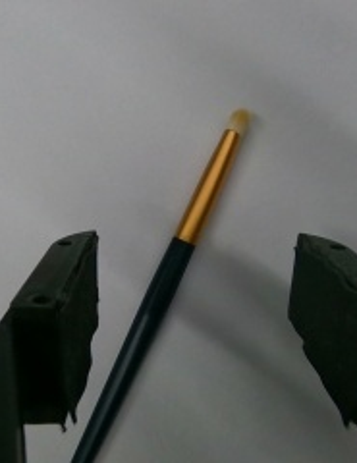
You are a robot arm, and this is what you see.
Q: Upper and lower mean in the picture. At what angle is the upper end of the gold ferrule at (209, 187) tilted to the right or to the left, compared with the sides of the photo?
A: To the right by 25 degrees
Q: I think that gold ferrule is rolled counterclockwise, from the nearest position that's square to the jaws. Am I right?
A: No
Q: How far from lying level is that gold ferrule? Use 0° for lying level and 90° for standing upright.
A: 0 degrees
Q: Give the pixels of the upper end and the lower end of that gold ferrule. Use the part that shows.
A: (235, 131) and (184, 241)
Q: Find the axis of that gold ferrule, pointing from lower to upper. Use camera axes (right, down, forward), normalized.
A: (0.42, -0.91, 0.00)
